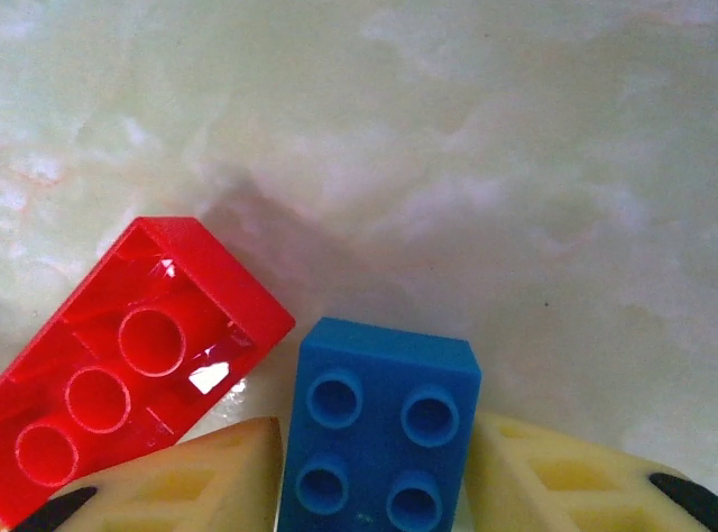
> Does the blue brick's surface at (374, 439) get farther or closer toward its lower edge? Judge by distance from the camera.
Farther.
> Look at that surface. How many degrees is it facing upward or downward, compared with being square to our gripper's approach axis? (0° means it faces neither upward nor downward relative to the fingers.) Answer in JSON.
{"direction": "up", "degrees": 21}
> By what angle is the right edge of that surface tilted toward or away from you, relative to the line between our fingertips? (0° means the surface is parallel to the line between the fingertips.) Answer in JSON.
{"direction": "toward", "degrees": 1}
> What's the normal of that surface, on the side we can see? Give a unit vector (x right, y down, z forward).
x=-0.04, y=0.08, z=-1.00
